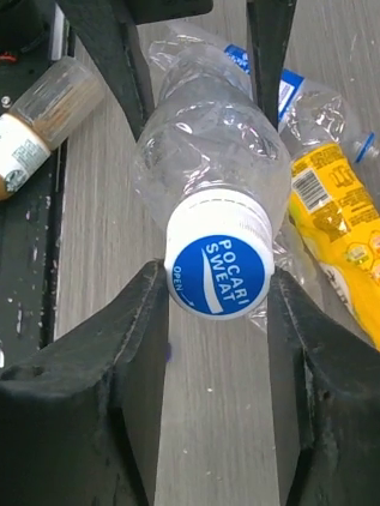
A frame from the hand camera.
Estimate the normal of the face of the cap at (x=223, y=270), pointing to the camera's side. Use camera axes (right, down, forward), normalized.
(-0.01, 0.39, -0.92)
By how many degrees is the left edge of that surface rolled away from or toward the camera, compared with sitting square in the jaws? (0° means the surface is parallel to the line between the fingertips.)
4° toward
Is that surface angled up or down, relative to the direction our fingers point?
up
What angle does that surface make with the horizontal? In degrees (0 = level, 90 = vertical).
41°
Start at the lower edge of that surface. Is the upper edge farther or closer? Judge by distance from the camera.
closer
